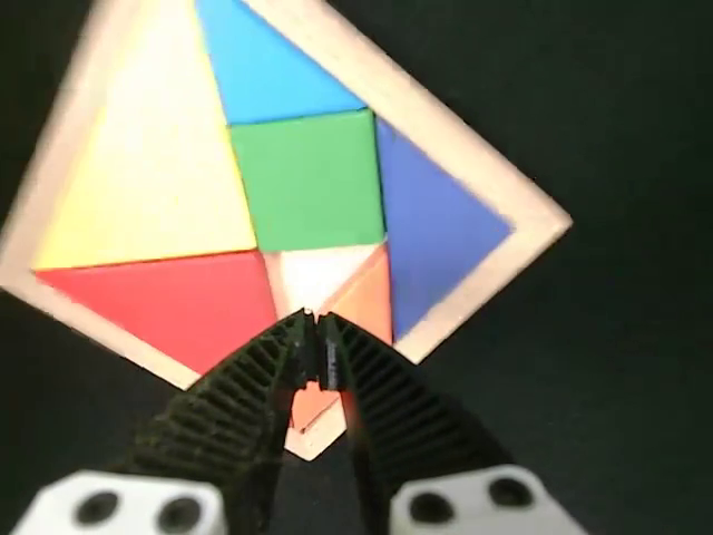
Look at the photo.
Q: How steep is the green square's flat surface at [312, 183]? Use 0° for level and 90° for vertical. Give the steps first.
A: Normal (right, down, forward): [-0.04, 0.42, -0.91]
Up: [-0.01, 0.44, -0.90]
Result: 2 degrees.
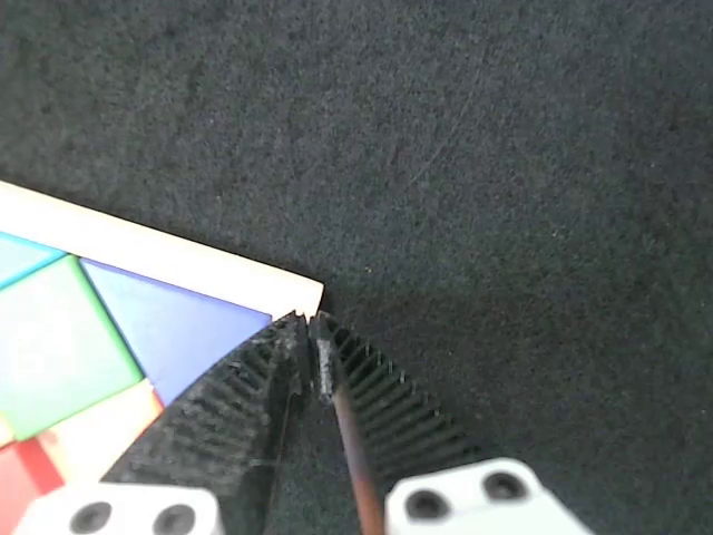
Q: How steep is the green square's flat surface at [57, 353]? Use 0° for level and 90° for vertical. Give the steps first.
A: Normal (right, down, forward): [0.06, 0.07, -1.00]
Up: [0.01, 0.12, -0.99]
Result: 4 degrees.
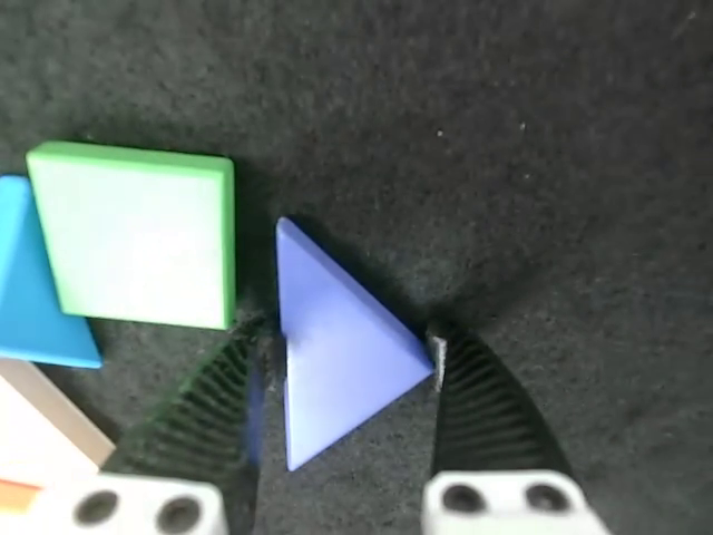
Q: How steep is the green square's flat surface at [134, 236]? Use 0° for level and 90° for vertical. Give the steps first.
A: Normal (right, down, forward): [-0.06, 0.51, -0.86]
Up: [-0.04, 0.53, -0.85]
Result: 2 degrees.
